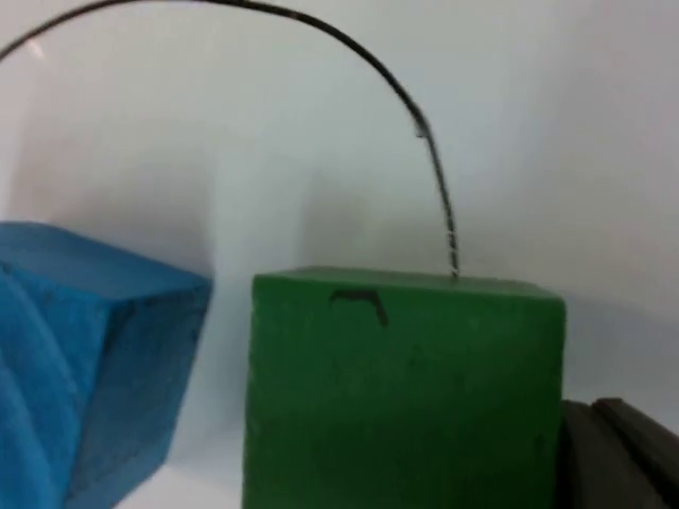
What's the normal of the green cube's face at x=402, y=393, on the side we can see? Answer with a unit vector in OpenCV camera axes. (-0.13, 0.00, -0.99)
